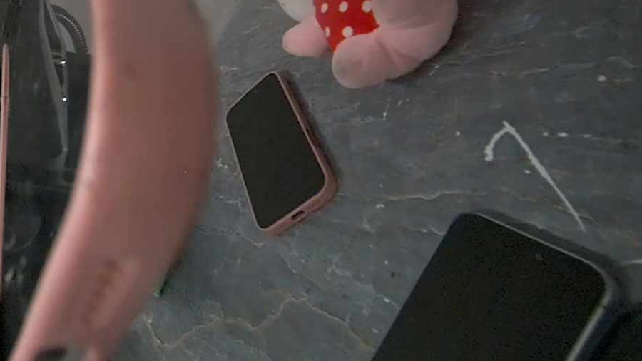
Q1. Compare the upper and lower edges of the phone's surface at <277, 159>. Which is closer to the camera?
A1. The lower edge.

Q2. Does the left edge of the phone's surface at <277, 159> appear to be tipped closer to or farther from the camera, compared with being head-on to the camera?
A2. Farther from the camera.

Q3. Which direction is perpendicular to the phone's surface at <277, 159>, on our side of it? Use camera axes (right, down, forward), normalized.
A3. x=-0.60, y=-0.40, z=-0.69

